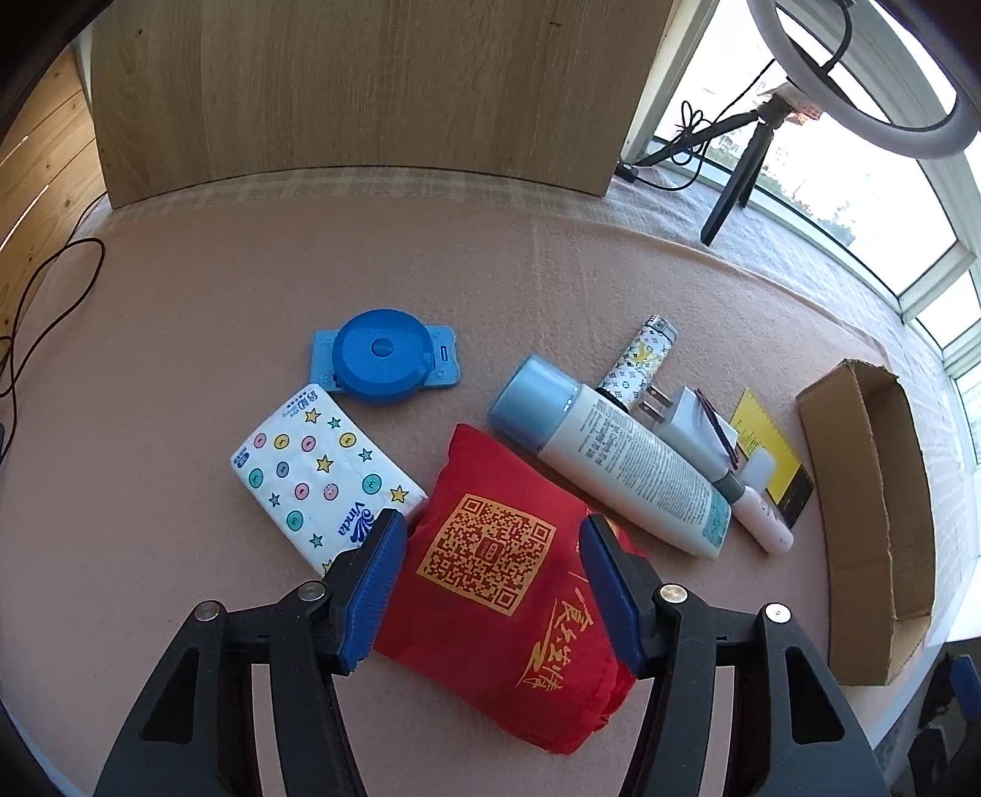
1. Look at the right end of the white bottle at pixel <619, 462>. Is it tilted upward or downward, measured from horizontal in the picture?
Downward
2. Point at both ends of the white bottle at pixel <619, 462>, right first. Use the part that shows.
<725, 545> and <509, 381>
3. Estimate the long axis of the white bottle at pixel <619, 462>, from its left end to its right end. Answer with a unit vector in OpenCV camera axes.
(0.81, 0.59, -0.07)
